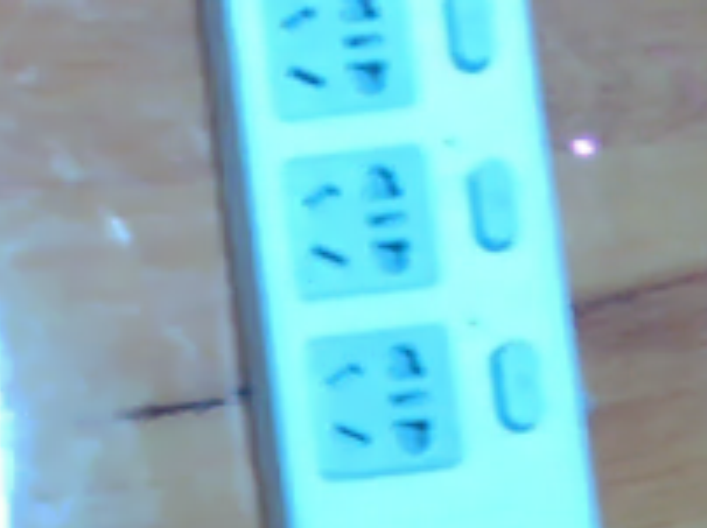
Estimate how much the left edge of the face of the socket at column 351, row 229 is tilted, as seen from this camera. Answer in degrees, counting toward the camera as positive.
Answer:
12
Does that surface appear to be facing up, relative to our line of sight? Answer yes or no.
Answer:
Yes.
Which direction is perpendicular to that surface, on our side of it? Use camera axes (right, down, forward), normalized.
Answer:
(0.21, -0.24, -0.95)
